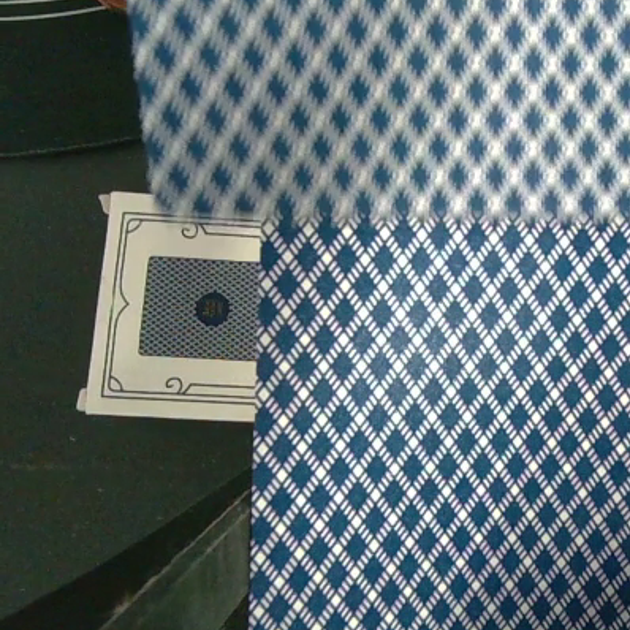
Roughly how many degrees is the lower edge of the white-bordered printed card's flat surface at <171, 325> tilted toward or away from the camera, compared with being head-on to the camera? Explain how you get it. Normal (right, down, forward): [-0.23, -0.02, -0.97]
Result: Toward by 1 degree
